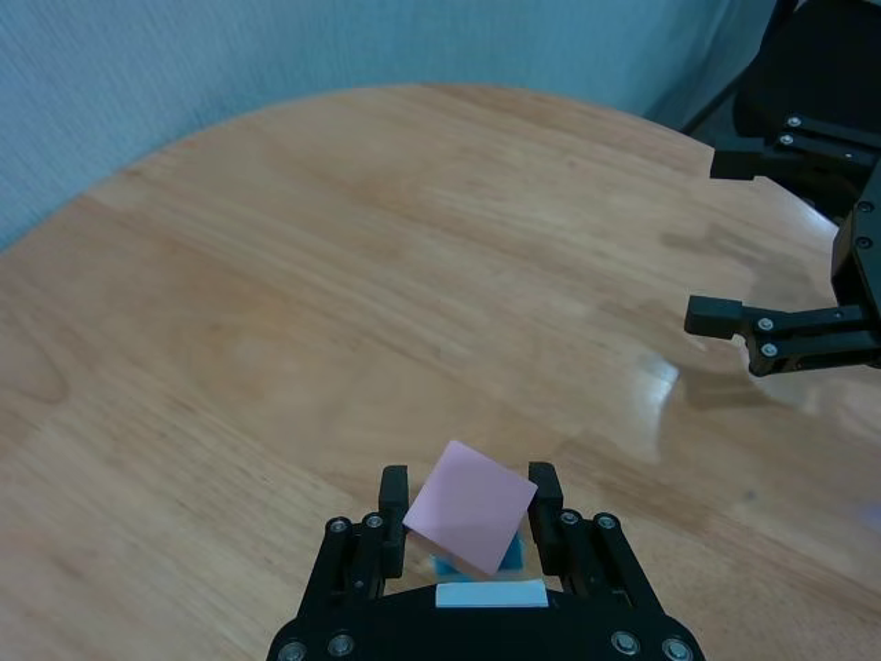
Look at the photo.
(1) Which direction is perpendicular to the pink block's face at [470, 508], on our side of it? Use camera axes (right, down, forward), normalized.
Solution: x=0.03, y=-0.50, z=-0.87
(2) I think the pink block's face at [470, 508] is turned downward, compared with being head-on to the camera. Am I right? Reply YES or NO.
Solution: NO
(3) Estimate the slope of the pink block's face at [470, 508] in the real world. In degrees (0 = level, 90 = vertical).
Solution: 4 degrees
